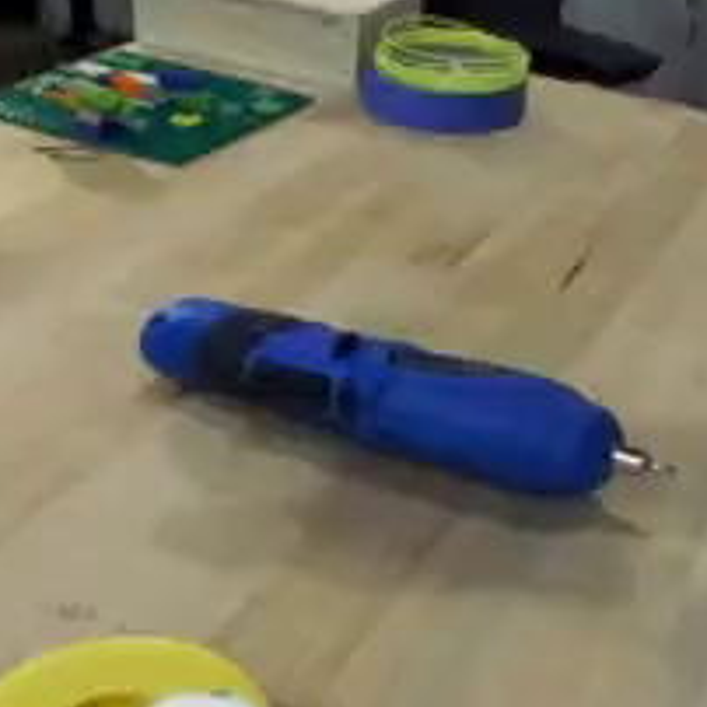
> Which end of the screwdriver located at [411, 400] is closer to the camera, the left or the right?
The right end
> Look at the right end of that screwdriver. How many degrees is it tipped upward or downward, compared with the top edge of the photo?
16° downward
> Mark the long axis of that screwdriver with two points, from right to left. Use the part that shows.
[668, 473] and [144, 324]
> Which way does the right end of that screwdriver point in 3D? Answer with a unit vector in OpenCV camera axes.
[0.88, 0.24, -0.41]
